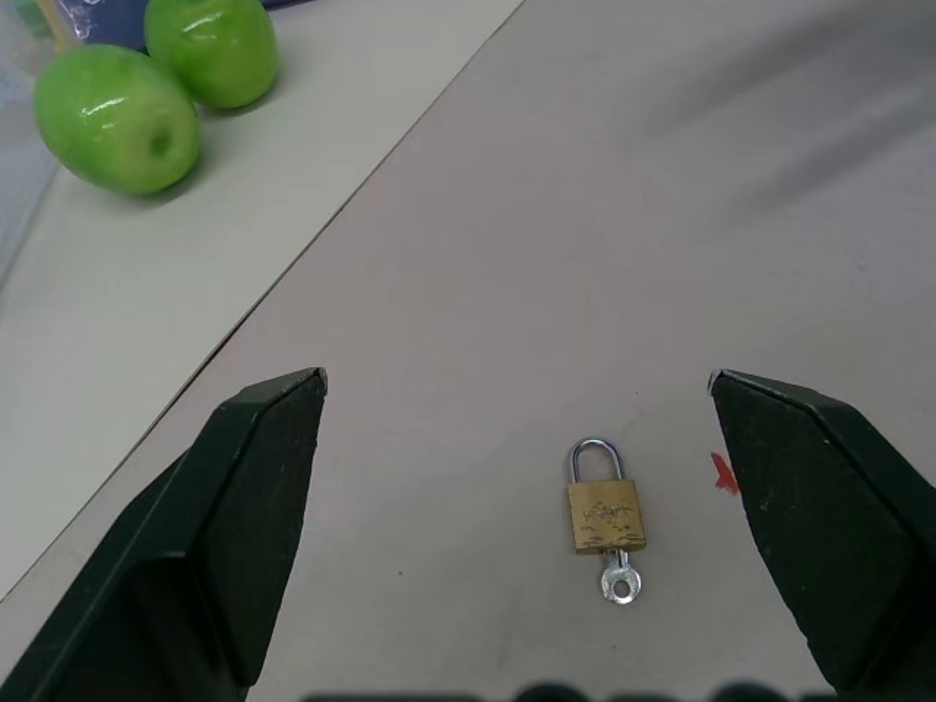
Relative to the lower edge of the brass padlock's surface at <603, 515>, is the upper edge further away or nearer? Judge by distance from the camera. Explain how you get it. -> Normal (right, down, forward): x=-0.19, y=-0.56, z=-0.81
Result: further away
